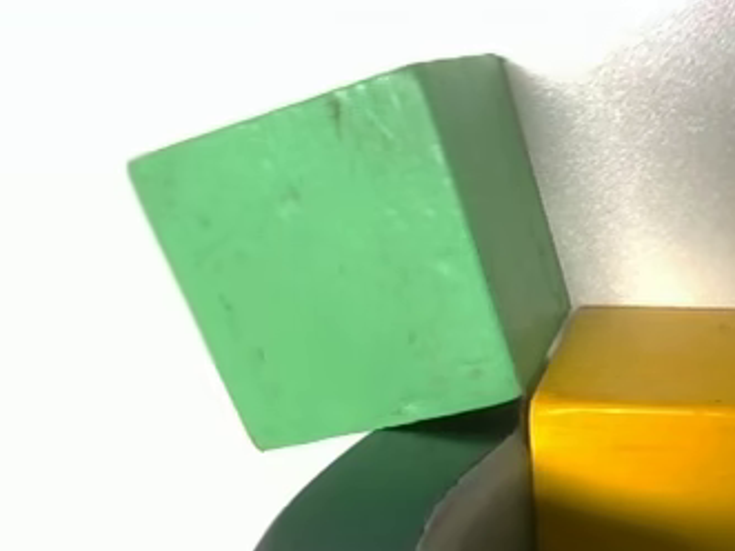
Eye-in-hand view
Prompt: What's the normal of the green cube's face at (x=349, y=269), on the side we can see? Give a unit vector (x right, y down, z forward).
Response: x=-0.37, y=0.22, z=-0.90

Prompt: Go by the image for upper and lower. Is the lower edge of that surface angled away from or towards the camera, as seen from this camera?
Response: away from the camera

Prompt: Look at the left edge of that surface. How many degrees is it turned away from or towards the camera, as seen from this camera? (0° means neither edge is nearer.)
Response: 23° away from the camera

